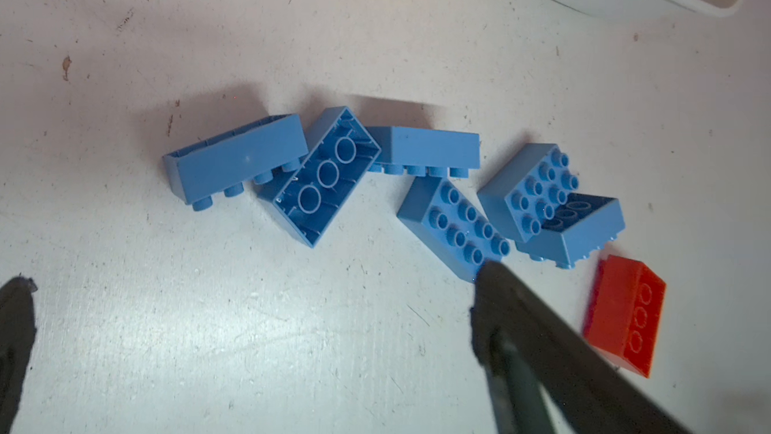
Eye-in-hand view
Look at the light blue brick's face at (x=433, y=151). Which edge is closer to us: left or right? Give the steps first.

Normal (right, down, forward): (0.65, 0.16, -0.74)
Result: Left

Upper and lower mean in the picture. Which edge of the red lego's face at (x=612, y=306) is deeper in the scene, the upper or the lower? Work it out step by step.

Normal (right, down, forward): (-0.64, -0.42, -0.65)
Result: Upper

